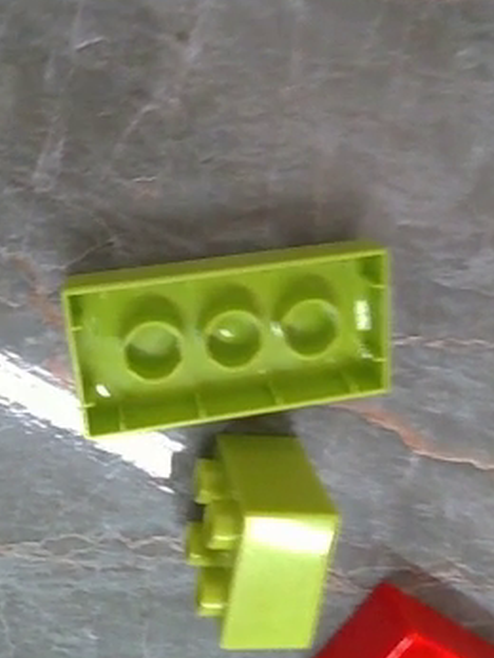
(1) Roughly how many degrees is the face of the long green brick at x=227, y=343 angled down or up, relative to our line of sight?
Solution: 22° down.
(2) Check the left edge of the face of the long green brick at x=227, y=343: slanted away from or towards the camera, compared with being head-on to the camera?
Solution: Towards.
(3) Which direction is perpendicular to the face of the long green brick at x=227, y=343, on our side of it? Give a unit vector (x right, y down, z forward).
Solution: (0.23, 0.35, -0.91)
